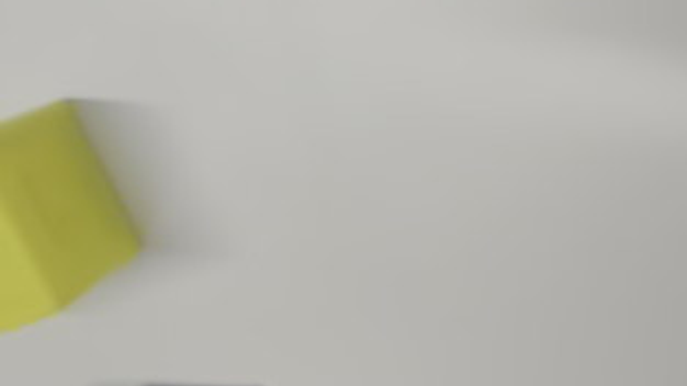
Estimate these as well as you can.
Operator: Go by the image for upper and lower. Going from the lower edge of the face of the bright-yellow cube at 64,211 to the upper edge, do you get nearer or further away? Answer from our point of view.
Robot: Further away.
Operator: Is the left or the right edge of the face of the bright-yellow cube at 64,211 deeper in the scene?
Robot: The right edge.
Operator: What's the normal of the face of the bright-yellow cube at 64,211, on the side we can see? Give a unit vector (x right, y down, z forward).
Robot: x=0.86, y=-0.34, z=-0.39
